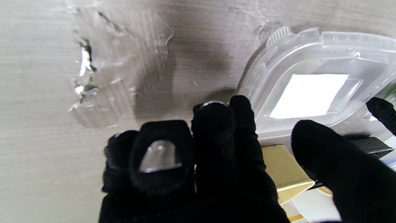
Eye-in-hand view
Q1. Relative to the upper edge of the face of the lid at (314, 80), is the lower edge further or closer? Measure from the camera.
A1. further

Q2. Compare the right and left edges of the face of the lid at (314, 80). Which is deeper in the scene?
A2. the right edge

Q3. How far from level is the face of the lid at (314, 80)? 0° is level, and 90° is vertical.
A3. 1 degree

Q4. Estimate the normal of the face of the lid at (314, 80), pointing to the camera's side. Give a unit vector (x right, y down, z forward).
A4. [0.25, 0.71, -0.66]

